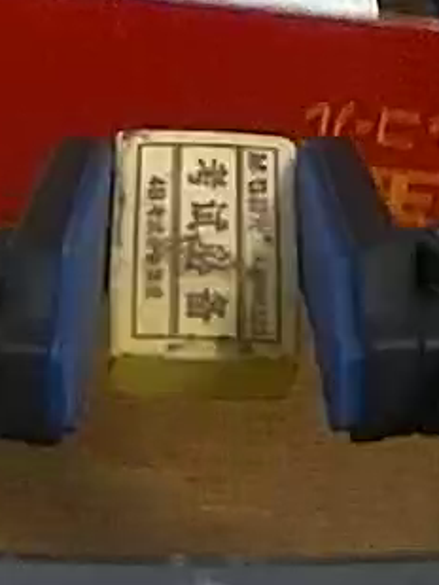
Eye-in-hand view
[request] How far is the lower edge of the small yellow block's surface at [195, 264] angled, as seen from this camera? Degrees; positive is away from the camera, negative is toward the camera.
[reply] -19
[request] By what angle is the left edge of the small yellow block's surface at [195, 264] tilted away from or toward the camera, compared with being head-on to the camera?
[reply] Away from the camera by 1°.
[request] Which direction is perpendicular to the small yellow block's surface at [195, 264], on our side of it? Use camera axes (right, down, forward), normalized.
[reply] x=0.00, y=-0.31, z=-0.95
